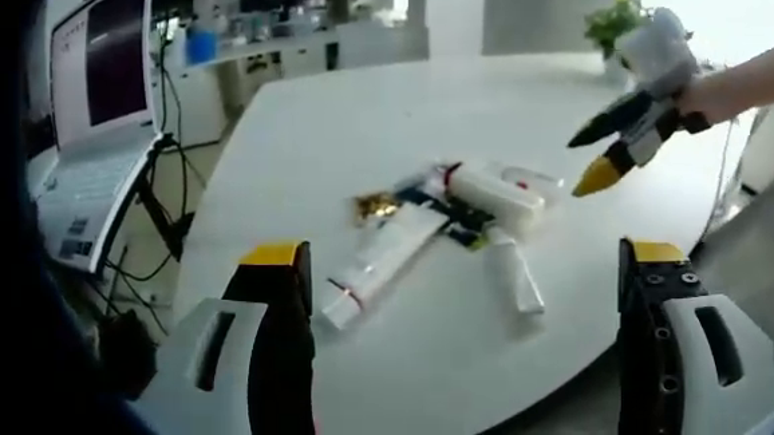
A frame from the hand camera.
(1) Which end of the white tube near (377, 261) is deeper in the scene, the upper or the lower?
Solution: the upper end
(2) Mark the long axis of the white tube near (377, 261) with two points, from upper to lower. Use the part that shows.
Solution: (431, 203) and (324, 315)
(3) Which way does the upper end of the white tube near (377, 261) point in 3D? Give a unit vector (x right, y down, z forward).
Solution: [0.57, -0.53, 0.63]
